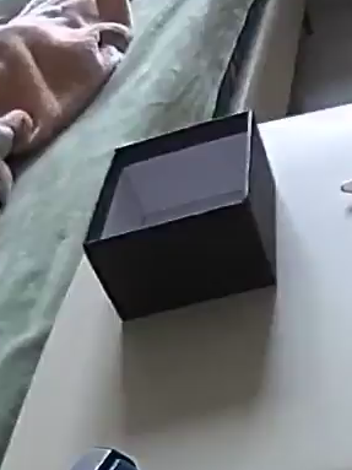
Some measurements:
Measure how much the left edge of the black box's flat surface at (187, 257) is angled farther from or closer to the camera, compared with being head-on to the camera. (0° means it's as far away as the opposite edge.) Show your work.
Normal (right, down, forward): (-0.10, 0.55, -0.83)
Result: 6 degrees farther.
